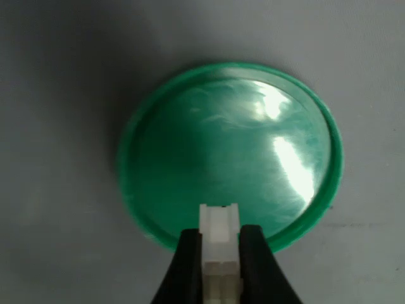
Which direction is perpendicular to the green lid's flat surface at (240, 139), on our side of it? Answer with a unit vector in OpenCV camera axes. x=-0.04, y=0.40, z=-0.91
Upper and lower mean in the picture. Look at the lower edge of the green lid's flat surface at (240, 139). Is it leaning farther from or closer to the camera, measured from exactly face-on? Farther from the camera
